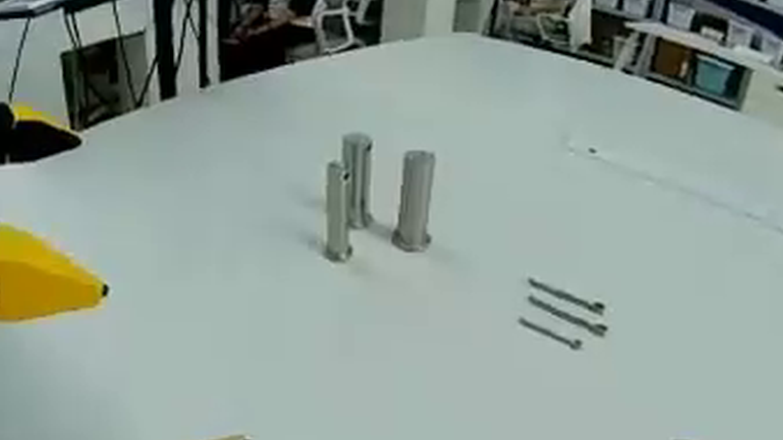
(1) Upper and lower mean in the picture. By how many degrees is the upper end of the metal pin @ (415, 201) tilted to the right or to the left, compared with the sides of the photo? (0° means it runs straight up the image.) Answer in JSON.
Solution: {"direction": "right", "degrees": 4}
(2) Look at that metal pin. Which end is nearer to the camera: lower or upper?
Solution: The upper end.
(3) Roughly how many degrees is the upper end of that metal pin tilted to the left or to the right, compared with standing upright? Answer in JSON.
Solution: {"direction": "left", "degrees": 1}
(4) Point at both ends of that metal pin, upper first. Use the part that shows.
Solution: (419, 151) and (411, 251)
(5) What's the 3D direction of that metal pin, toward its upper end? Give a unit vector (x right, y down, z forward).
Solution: x=0.04, y=-0.86, z=-0.51
